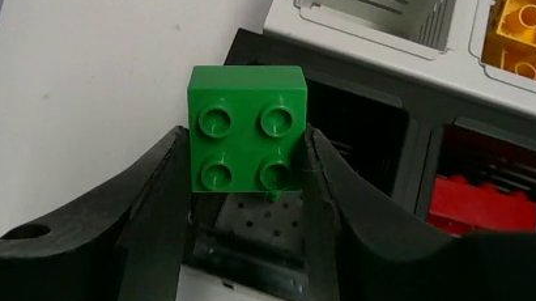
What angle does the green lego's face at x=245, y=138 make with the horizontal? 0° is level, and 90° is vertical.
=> 40°
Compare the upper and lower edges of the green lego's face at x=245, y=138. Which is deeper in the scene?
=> the lower edge
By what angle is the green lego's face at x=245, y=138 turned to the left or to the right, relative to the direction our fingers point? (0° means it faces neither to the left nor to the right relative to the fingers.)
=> to the right by 2°
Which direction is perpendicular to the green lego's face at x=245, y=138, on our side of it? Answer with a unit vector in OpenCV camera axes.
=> (0.03, 0.40, -0.92)
